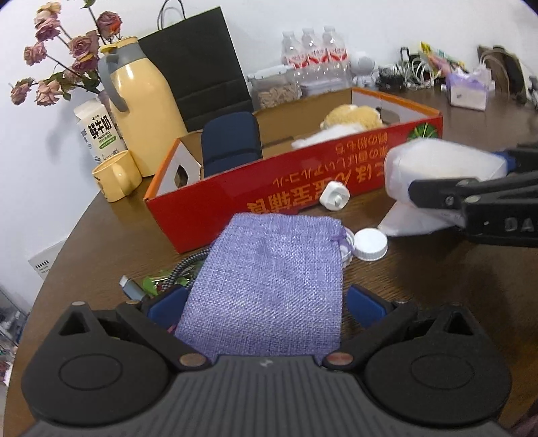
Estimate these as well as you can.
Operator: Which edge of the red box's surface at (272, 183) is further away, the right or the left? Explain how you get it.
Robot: Normal (right, down, forward): [0.20, 0.58, -0.79]
Result: right
